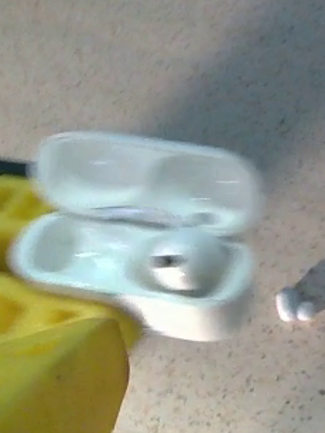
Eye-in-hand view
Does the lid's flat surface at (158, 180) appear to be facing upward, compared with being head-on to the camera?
No.
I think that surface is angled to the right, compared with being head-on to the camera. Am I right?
No.
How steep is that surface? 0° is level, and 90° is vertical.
31 deg.
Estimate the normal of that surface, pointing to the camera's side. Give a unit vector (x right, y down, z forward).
x=-0.41, y=0.21, z=-0.89
